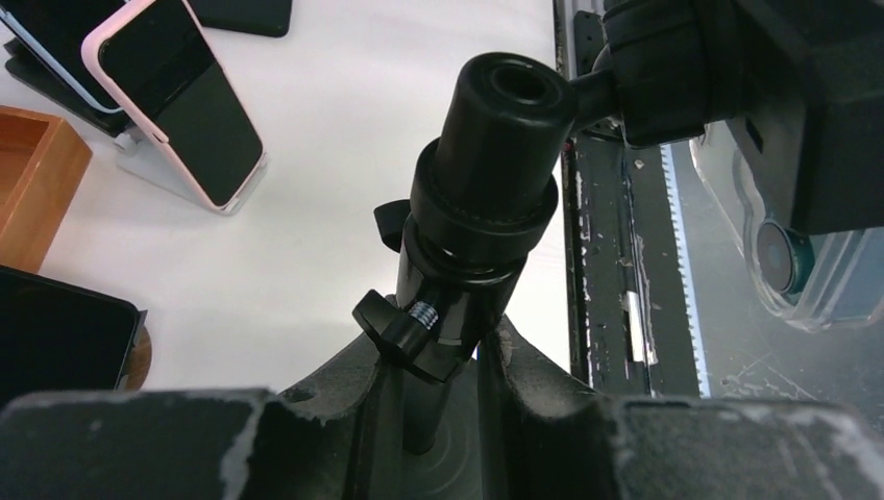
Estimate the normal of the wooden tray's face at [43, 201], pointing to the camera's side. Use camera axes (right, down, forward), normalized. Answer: x=0.98, y=0.15, z=0.16
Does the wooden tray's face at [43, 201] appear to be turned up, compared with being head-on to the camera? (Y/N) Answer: N
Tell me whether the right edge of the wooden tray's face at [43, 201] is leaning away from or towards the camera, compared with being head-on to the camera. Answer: Away
